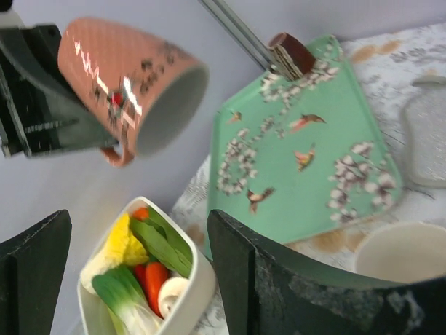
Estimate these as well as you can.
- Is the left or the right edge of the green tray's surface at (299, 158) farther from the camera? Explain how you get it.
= Normal (right, down, forward): x=-0.63, y=-0.54, z=-0.56
Result: The left edge
